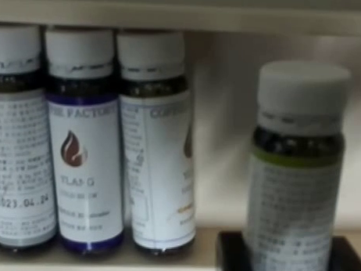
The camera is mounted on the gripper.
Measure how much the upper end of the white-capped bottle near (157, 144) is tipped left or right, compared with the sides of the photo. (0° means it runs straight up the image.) 4° left
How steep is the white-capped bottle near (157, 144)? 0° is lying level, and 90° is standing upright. 1°
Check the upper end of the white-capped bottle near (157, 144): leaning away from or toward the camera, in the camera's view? toward the camera
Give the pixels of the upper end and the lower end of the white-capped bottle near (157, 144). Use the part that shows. (149, 30) and (165, 254)
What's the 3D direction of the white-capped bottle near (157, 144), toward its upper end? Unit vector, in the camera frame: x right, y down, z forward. x=-0.05, y=-0.95, z=-0.31
